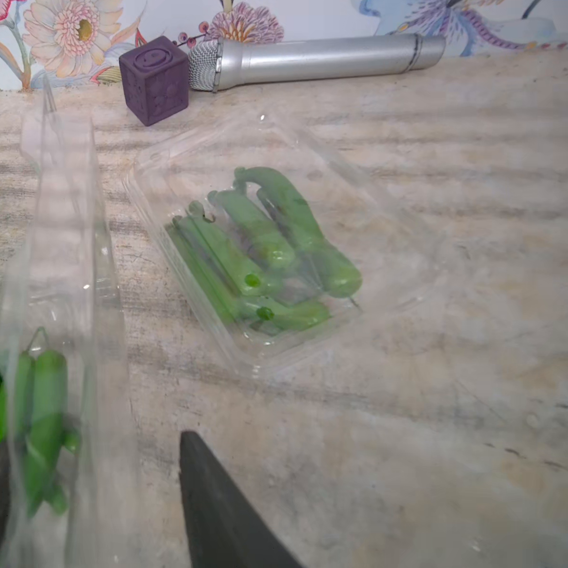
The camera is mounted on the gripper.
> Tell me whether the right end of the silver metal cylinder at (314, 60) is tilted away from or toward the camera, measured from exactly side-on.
away from the camera
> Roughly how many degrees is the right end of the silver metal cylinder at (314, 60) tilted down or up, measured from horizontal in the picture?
4° up
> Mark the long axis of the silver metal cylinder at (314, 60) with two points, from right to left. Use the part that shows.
(443, 51) and (216, 66)
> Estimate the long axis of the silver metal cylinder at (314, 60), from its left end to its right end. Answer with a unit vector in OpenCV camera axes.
[0.94, 0.05, 0.33]
